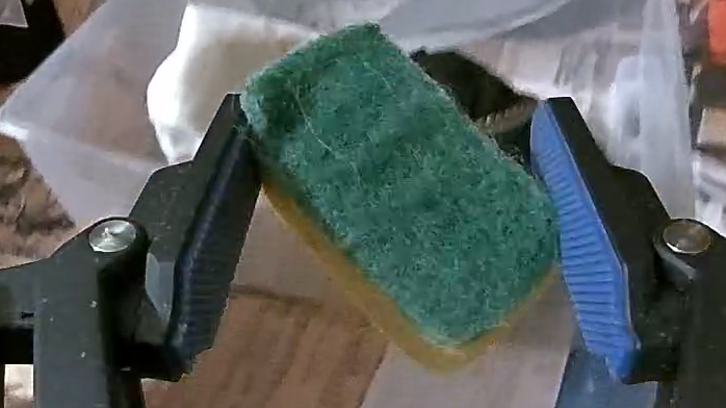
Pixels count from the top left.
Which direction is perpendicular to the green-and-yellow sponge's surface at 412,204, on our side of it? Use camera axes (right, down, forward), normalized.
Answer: [-0.06, -0.48, -0.88]
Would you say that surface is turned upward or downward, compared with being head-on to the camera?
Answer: up
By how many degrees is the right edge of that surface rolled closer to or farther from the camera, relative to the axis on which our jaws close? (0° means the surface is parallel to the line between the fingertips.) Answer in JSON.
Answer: {"direction": "closer", "degrees": 1}
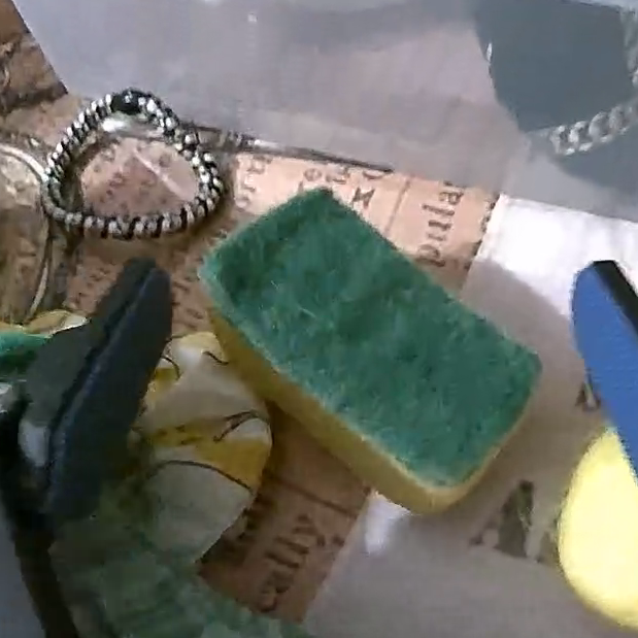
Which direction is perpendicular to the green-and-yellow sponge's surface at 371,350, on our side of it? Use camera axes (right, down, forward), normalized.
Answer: [-0.01, -0.41, -0.91]
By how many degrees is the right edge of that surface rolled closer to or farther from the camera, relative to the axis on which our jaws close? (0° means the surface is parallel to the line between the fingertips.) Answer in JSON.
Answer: {"direction": "farther", "degrees": 3}
